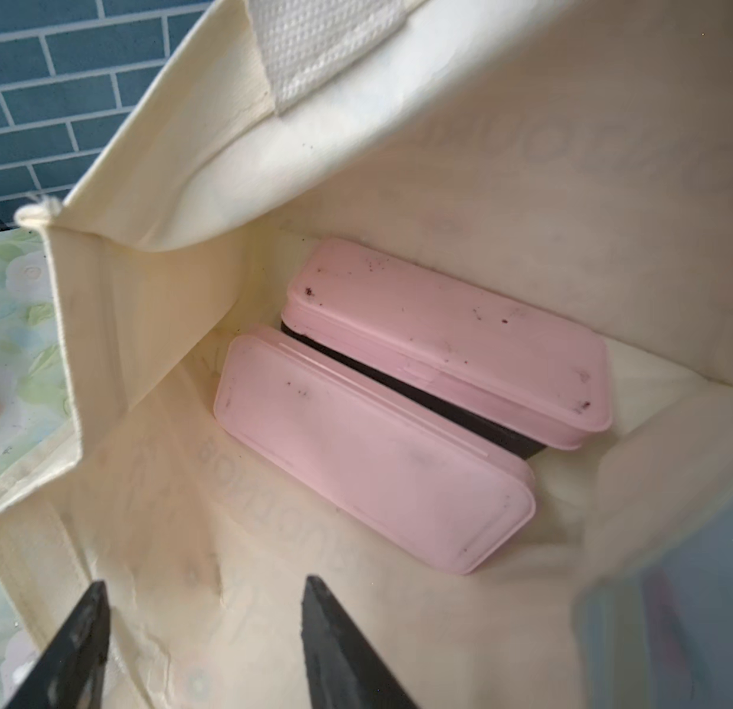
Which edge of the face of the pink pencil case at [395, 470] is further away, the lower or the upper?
the lower edge

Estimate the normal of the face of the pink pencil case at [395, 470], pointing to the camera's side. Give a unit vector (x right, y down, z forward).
(-0.20, 0.30, -0.93)

